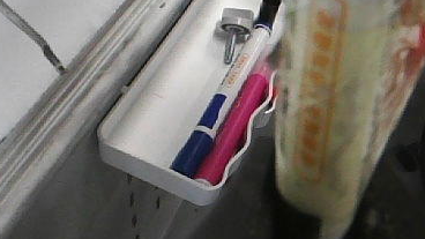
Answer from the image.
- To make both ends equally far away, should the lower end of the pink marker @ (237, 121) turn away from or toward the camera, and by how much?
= Turn it away from the camera by 34 deg.
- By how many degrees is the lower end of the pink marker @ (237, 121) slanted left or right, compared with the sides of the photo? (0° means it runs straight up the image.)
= Left by 28 deg.
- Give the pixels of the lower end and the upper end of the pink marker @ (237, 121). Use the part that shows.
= (204, 183) and (268, 63)
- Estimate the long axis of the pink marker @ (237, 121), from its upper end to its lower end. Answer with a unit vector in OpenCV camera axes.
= (-0.41, 0.74, -0.53)
